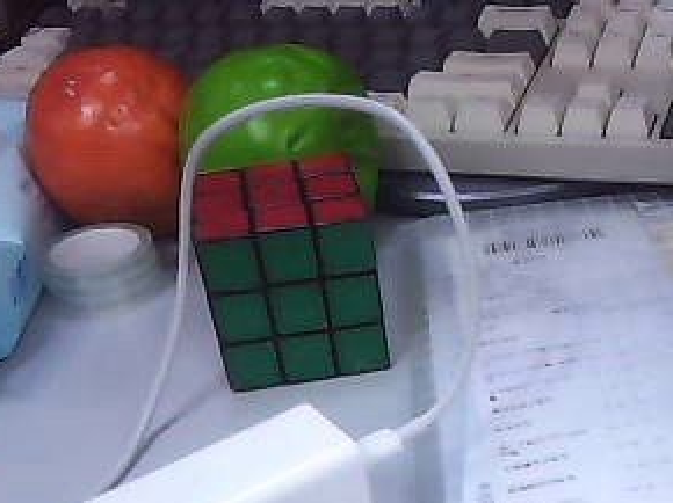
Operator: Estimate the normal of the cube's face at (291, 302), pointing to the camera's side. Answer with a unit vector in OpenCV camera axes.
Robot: (0.07, 0.41, -0.91)
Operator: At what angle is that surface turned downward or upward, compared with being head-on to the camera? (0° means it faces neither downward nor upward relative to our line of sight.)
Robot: downward by 27 deg
